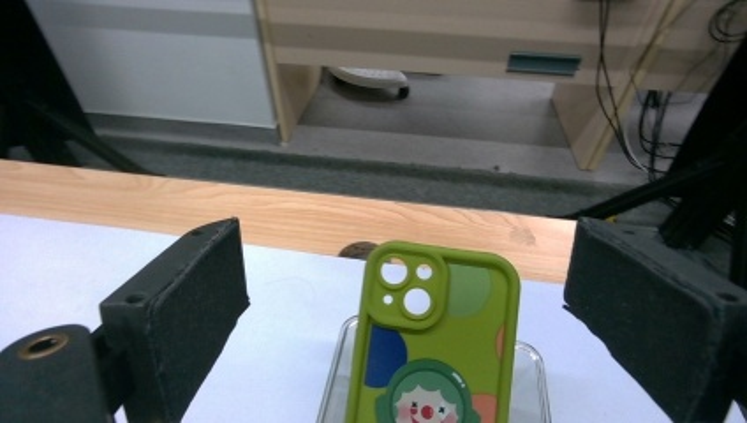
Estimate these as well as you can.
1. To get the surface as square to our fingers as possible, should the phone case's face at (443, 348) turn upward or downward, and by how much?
Turn it downward by 26°
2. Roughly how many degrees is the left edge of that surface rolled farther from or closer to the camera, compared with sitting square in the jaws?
Farther from the camera by 6°
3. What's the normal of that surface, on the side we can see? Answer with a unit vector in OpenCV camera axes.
(-0.10, -0.14, -0.99)
